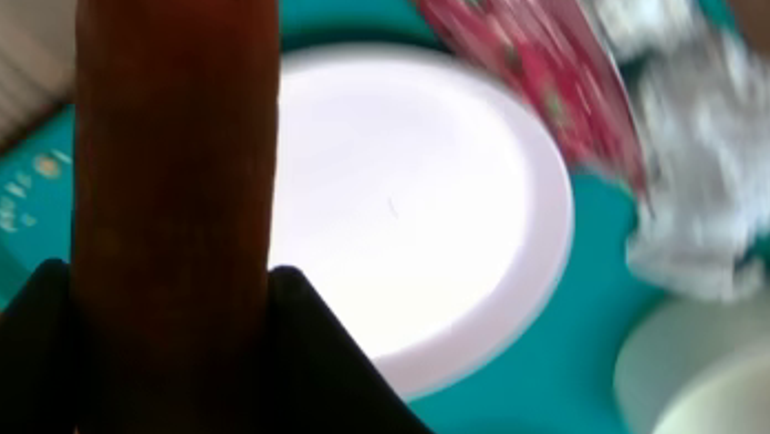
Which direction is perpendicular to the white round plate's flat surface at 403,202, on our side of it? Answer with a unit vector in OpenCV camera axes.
[0.22, 0.64, -0.74]
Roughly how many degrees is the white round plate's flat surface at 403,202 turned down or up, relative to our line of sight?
down by 40°
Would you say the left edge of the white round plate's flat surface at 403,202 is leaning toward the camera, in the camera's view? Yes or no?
yes
